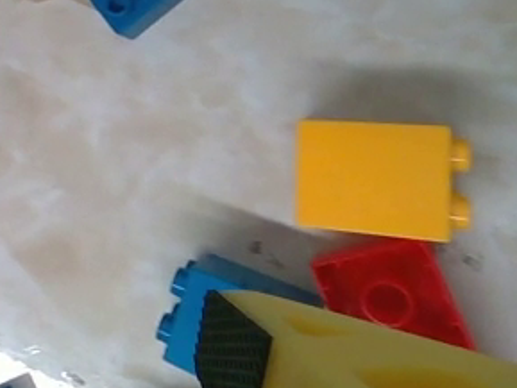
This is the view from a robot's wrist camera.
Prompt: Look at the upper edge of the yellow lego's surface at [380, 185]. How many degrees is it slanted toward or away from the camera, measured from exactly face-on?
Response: 3° toward the camera

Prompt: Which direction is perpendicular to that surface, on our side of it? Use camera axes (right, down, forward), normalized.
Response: x=-0.12, y=0.07, z=-0.99

